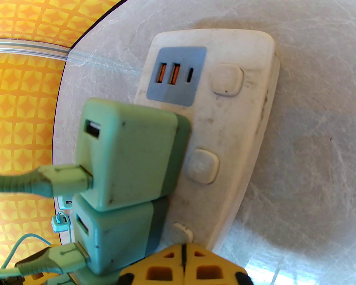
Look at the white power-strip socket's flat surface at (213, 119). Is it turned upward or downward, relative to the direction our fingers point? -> Up.
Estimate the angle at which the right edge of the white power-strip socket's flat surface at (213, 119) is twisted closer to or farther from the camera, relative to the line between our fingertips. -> Closer by 35°.
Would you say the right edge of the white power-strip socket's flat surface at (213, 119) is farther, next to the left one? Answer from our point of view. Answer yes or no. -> No.
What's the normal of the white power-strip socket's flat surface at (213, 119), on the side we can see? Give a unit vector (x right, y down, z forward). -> (-0.58, -0.04, -0.81)
